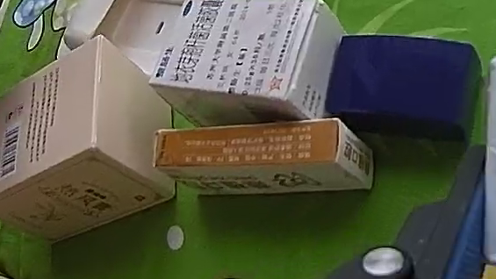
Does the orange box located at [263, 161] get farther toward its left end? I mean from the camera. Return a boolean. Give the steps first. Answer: Ends: left [155, 164]; right [372, 154]
Axis, right to left (right, down, forward): [-0.85, 0.07, 0.52]
Result: True
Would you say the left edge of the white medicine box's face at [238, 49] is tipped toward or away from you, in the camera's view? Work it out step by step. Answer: Normal (right, down, forward): [-0.52, -0.39, -0.76]
Result: Away.
